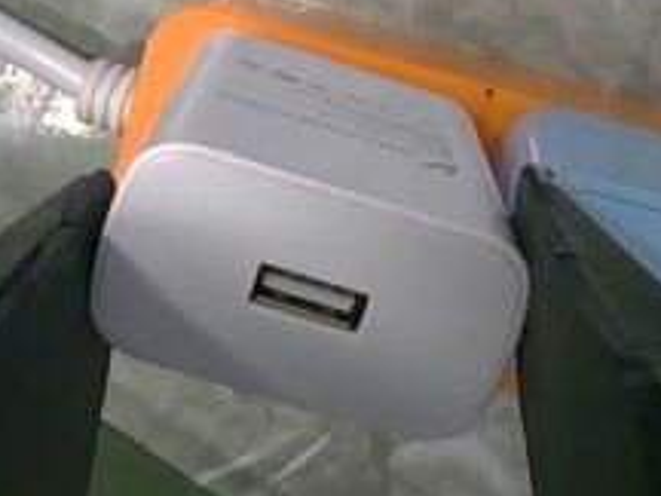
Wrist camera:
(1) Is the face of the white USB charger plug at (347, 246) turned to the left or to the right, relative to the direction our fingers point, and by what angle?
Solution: Right by 3°
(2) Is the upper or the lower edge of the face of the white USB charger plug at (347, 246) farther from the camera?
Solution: Lower
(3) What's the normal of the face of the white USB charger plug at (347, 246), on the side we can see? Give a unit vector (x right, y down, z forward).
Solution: [0.01, 0.35, -0.94]
